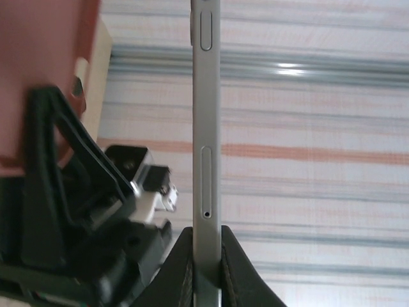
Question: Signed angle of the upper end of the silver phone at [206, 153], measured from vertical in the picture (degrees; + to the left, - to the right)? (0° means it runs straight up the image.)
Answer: 0

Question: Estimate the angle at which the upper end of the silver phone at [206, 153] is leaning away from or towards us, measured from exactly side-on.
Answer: Away from us by 1°.

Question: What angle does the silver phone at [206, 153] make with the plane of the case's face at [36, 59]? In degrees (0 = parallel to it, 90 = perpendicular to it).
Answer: 7°.

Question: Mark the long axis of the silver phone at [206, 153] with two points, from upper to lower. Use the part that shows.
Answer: [206, 0] and [207, 306]

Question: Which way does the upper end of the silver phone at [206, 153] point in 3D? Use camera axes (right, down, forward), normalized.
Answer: [0.00, -1.00, 0.02]

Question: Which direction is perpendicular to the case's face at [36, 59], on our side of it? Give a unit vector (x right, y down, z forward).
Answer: [0.96, 0.12, -0.24]

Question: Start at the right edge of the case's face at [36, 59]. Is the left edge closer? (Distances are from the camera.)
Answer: Yes.

